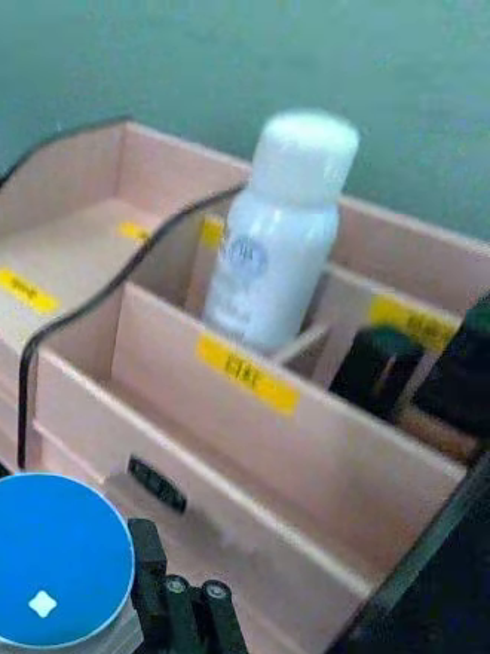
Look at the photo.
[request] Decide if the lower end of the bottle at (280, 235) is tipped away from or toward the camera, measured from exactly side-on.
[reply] away
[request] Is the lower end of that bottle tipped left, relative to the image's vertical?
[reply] yep
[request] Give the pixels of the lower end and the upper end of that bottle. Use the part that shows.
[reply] (245, 347) and (318, 111)
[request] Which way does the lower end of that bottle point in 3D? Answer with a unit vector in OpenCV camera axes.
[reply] (-0.24, 0.86, 0.46)
